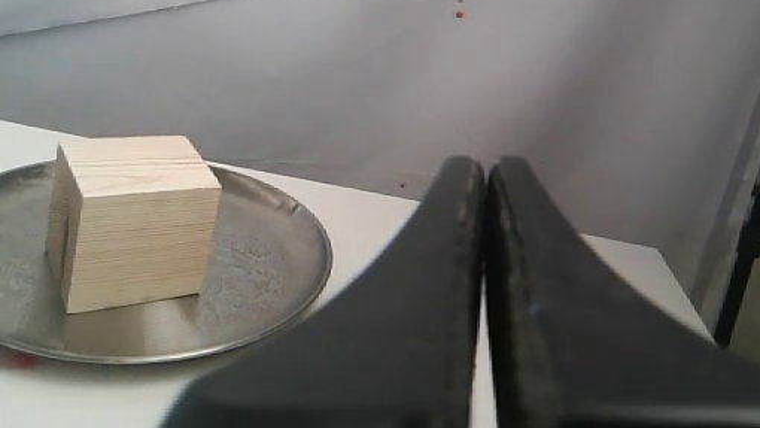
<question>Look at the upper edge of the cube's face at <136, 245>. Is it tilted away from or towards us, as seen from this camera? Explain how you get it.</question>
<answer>Normal (right, down, forward): [0.50, 0.49, -0.71]
Result: towards</answer>
